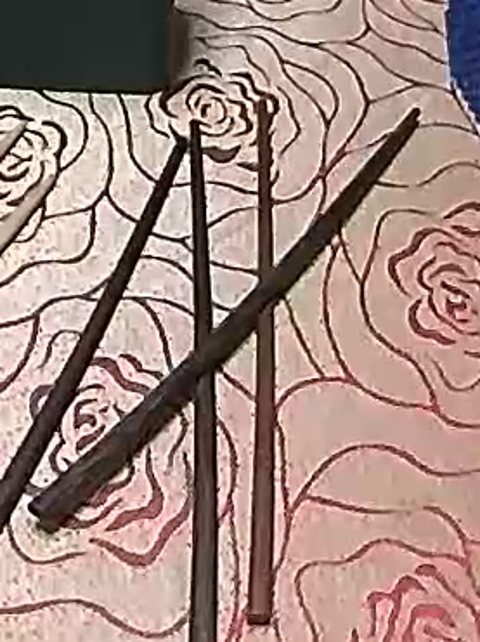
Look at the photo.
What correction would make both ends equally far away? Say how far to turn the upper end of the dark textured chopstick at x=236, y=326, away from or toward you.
Turn it toward me by 42°.
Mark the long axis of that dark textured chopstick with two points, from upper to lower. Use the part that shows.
x=417, y=113 and x=36, y=519
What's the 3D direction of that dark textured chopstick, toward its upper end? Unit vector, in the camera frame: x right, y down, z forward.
[0.51, -0.59, 0.63]
